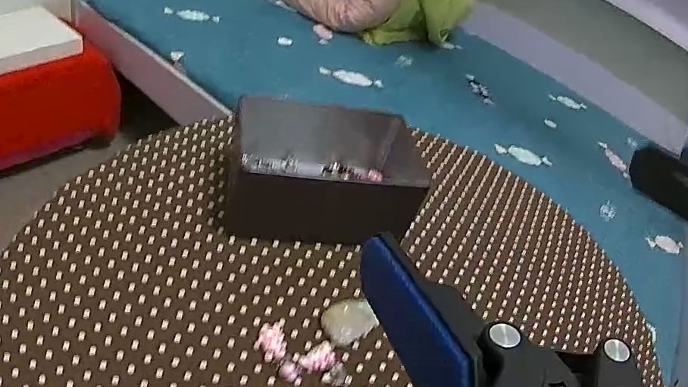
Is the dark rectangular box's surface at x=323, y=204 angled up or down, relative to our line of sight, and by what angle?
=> 45 degrees down
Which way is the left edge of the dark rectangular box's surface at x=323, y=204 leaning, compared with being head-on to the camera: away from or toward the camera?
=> toward
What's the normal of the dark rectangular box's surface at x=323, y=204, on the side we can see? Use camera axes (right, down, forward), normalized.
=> x=0.18, y=0.68, z=-0.71
